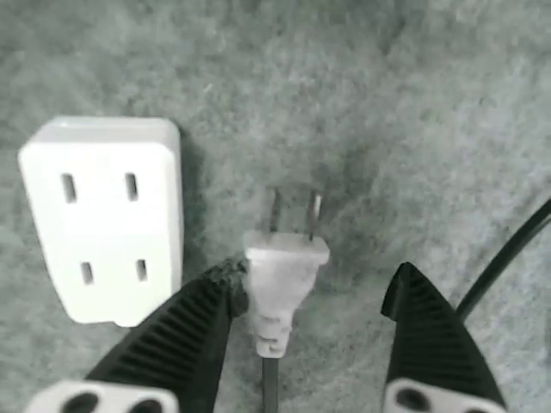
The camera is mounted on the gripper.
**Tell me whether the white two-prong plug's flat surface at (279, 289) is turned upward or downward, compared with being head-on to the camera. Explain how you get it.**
Normal (right, down, forward): [0.00, 0.34, -0.94]
Result: Downward.

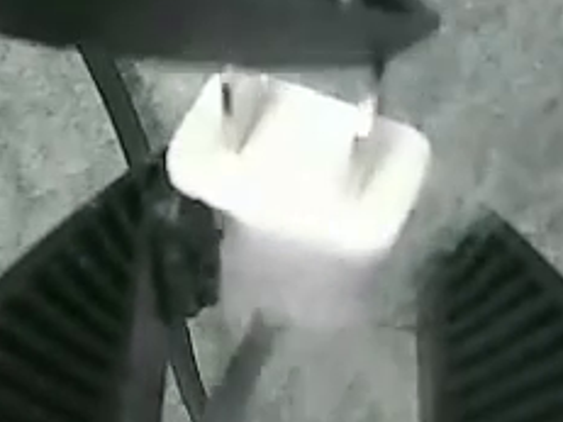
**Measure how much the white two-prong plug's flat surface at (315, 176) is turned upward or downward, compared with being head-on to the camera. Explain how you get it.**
Normal (right, down, forward): [-0.14, -0.20, -0.97]
Result: 14° upward.

